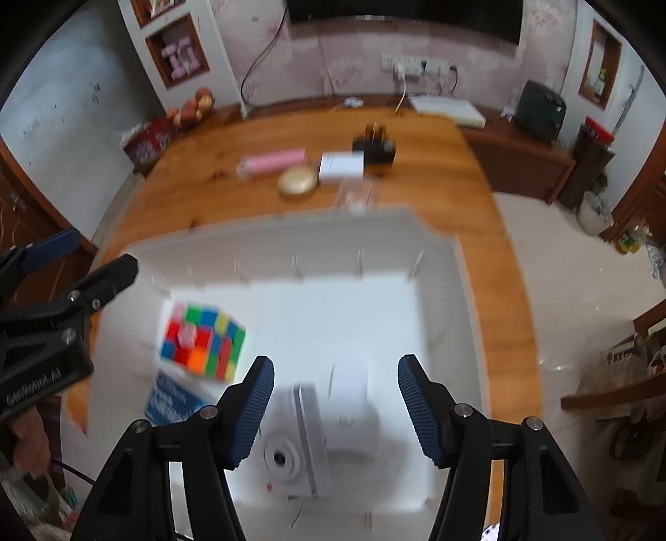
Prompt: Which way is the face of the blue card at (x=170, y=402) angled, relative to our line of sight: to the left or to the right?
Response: Left

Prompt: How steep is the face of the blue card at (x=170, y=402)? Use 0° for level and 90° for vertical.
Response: 1°

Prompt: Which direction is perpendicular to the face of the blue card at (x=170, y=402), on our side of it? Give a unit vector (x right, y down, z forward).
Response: x=-0.10, y=-0.50, z=-0.86

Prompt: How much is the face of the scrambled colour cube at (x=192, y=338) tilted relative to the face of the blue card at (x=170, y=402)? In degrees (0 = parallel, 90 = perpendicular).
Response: 1°

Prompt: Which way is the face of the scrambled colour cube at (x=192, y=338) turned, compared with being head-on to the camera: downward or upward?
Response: Up

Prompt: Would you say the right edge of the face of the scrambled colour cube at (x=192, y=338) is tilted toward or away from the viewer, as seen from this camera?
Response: Toward

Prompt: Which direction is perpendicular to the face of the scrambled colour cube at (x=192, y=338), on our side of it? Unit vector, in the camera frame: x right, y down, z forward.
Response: x=-0.11, y=-0.49, z=-0.86

